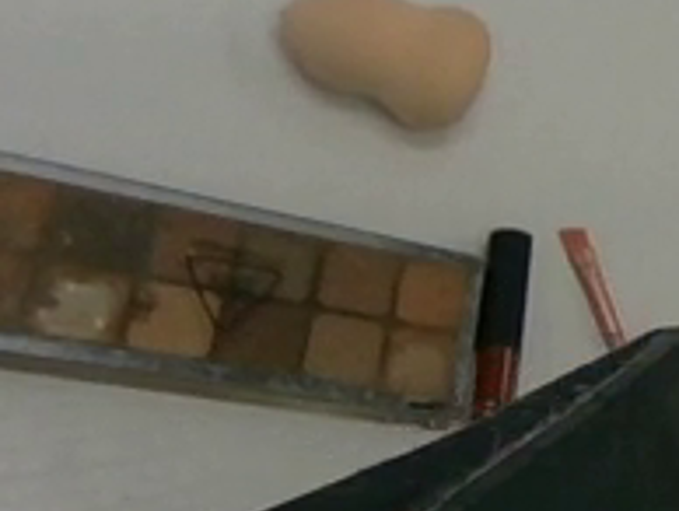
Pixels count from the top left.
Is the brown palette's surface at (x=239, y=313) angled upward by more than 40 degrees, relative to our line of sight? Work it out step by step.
Normal (right, down, forward): [0.26, -0.34, -0.91]
Result: no

